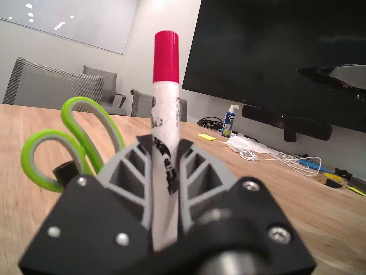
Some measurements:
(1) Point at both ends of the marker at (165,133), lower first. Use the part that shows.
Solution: (166,250) and (164,30)
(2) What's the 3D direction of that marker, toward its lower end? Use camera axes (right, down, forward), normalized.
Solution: x=0.02, y=1.00, z=-0.02
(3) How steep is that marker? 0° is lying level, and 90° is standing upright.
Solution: 69°
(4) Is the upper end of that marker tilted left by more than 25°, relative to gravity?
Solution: no
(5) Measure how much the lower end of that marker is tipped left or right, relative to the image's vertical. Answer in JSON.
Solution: {"direction": "right", "degrees": 1}
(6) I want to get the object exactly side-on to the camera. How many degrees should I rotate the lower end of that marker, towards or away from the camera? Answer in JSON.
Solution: {"turn": "away", "degrees": 3}
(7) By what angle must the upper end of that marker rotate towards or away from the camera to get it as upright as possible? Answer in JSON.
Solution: {"turn": "towards", "degrees": 16}
